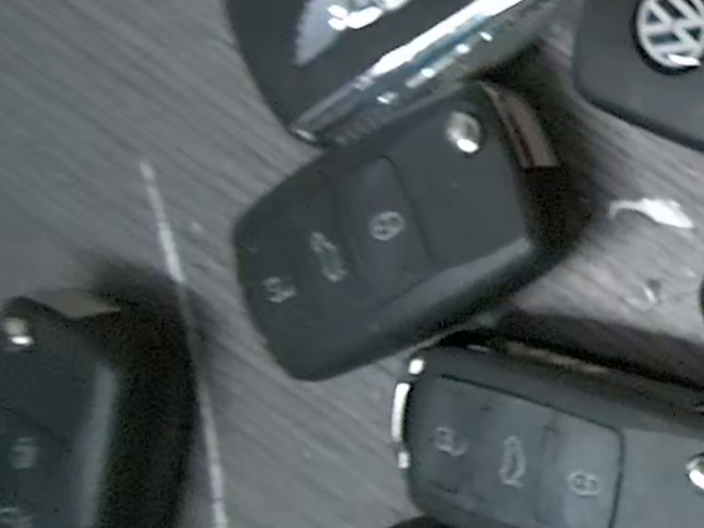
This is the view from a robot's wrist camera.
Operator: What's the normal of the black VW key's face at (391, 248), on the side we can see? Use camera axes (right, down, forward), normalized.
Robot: [-0.74, 0.16, -0.65]
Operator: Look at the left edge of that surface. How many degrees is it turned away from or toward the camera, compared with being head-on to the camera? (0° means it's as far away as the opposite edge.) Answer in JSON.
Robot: {"direction": "away", "degrees": 47}
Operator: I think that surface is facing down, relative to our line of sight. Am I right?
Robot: yes
